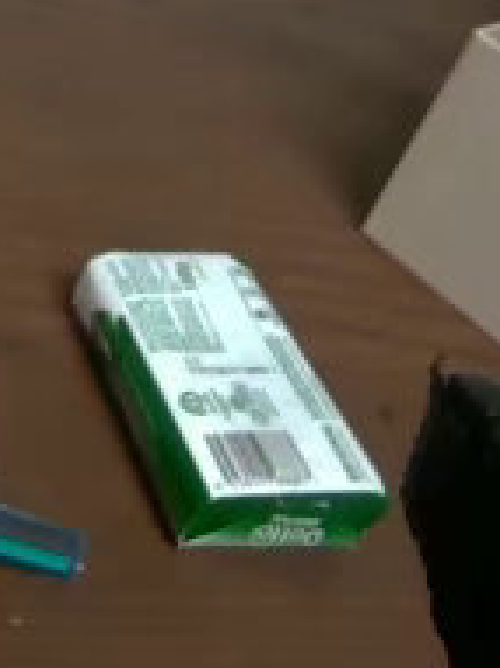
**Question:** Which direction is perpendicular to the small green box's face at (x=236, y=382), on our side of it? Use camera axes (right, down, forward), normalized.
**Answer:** (0.38, -0.68, -0.63)

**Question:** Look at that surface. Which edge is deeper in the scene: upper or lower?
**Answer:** upper

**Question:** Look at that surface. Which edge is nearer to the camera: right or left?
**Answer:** left

